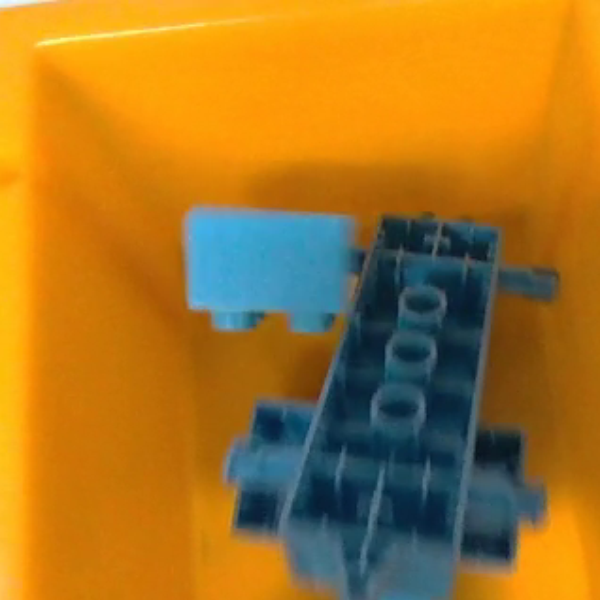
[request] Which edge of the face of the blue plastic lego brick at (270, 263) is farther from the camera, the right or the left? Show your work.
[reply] Normal (right, down, forward): [-0.10, -0.20, -0.97]
Result: Left
